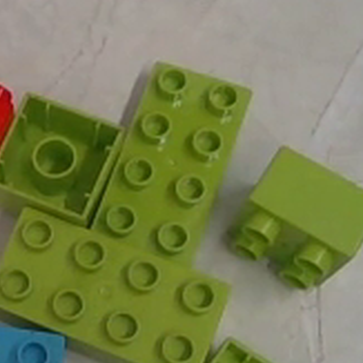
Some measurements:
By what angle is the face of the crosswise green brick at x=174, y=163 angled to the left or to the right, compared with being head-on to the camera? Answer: right by 10°
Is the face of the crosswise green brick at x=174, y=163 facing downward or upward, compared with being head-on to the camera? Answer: up
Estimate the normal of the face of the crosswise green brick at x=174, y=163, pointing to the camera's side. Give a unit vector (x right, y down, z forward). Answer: x=0.17, y=-0.37, z=-0.91
